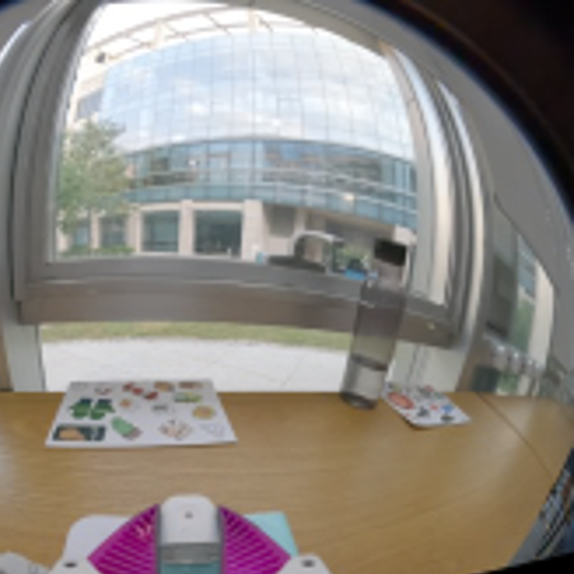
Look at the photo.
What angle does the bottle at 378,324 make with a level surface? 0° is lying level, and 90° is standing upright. 87 degrees
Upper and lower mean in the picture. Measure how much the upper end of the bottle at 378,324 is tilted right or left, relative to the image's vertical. 12 degrees right
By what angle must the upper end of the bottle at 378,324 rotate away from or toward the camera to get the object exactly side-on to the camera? turn it 7 degrees away from the camera
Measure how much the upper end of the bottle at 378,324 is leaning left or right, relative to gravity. 0 degrees
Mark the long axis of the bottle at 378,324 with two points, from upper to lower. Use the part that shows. 389,241 and 356,406
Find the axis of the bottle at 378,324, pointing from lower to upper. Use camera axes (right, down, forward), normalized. (0.16, -0.99, -0.06)
